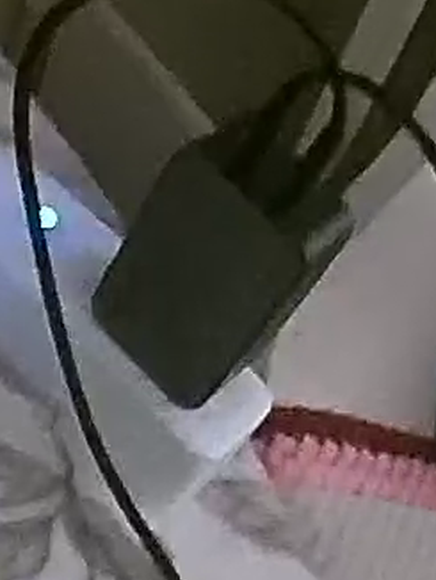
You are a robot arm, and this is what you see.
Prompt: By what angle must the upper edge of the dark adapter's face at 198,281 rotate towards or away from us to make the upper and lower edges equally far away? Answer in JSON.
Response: {"turn": "away", "degrees": 23}

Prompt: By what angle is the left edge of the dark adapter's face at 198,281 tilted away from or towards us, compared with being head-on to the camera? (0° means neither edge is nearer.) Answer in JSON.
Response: {"direction": "away", "degrees": 31}

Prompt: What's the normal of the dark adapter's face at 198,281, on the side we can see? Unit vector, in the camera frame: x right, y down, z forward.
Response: (-0.47, 0.34, -0.81)

